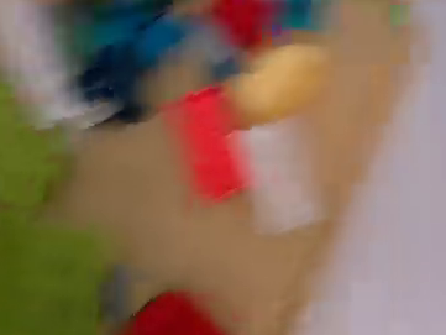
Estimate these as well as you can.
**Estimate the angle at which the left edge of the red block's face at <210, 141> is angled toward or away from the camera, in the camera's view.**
8 degrees away from the camera.

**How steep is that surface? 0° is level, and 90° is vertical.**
1 degree.

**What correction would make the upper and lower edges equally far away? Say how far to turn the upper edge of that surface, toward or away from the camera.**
Turn it 17 degrees toward the camera.

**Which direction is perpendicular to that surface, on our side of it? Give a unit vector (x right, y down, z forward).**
(-0.11, -0.25, -0.96)

